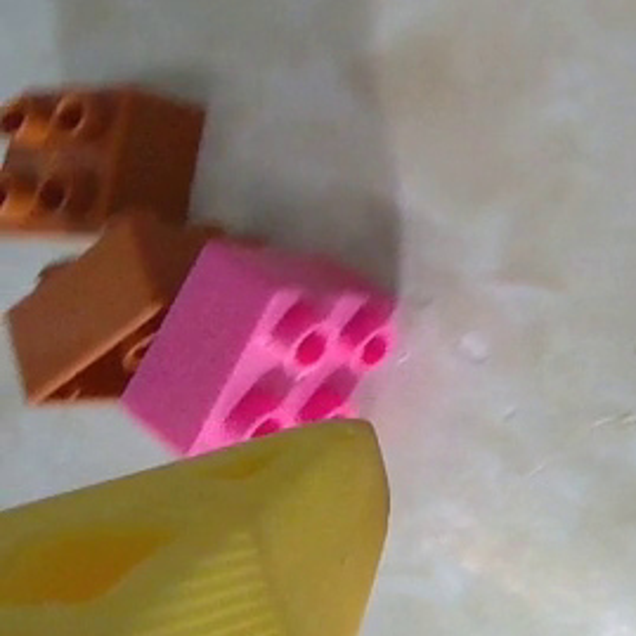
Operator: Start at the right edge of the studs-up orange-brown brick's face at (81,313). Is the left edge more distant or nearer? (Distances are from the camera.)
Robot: more distant
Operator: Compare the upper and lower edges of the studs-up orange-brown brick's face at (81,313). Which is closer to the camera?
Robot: lower
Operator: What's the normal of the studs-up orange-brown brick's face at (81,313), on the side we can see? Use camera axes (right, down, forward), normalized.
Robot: (-0.68, -0.07, -0.73)
